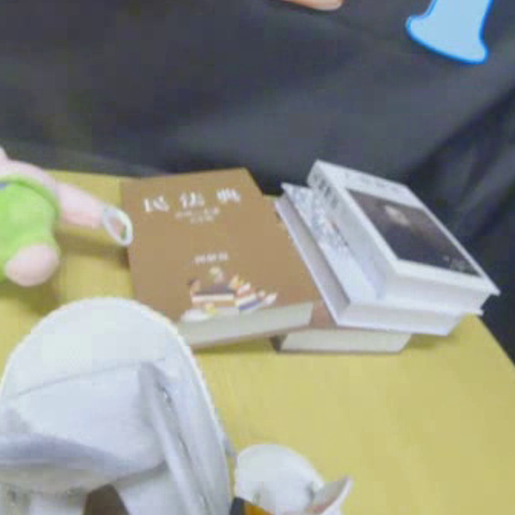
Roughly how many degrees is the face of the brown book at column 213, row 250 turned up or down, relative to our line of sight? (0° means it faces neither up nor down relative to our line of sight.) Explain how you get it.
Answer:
Normal (right, down, forward): [0.08, -0.79, -0.61]
Result: 53 degrees up.
